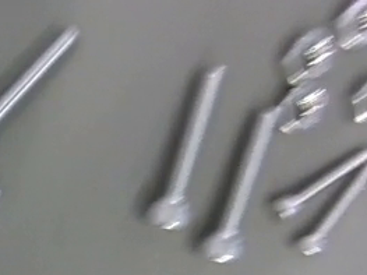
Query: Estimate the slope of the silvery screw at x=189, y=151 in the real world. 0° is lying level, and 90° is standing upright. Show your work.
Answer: Ends: upper x=216, y=65; lower x=164, y=229
Axis, lower to upper (right, down, forward): [0.24, -0.96, 0.14]
Up: [0.44, 0.00, -0.90]
Result: 1°
